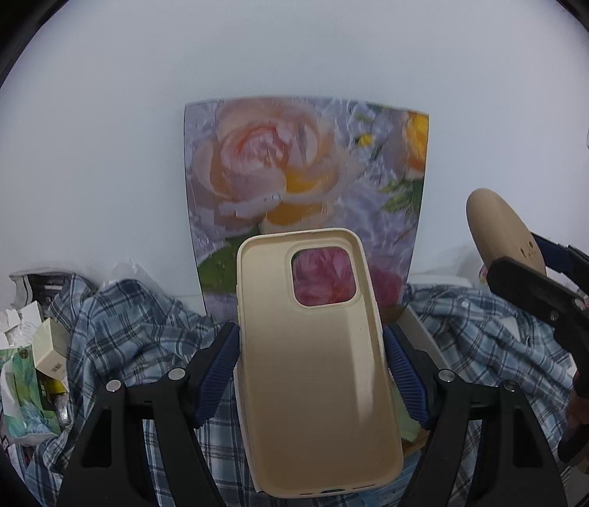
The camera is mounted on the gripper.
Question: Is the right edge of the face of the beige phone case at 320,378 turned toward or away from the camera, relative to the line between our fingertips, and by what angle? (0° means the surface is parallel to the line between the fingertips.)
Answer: Away from the camera by 2°.

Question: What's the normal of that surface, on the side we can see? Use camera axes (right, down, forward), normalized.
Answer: [-0.02, -0.56, -0.83]

